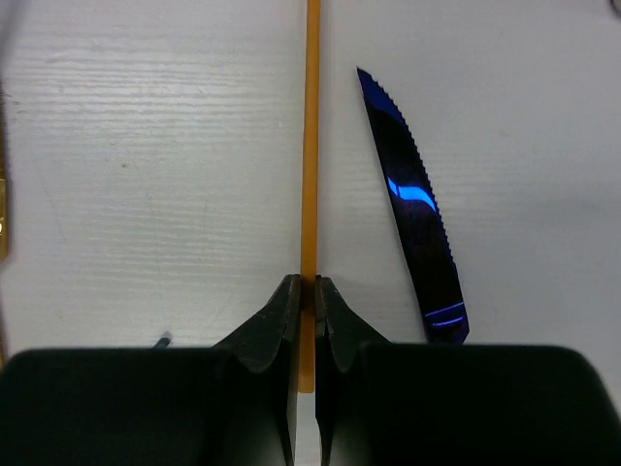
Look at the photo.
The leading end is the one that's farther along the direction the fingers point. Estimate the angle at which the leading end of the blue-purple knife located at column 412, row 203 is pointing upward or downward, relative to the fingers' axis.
50 degrees up
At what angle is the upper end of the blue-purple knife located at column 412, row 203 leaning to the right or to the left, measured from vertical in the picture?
18 degrees left
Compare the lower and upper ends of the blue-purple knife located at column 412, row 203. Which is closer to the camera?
upper
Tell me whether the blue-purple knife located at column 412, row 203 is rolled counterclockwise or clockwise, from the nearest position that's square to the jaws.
CCW
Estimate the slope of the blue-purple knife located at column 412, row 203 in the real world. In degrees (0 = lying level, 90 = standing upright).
1 degree
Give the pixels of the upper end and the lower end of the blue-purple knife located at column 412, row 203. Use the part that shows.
column 367, row 64 and column 456, row 344
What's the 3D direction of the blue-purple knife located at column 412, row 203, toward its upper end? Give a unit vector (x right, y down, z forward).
(-0.34, -0.93, -0.15)
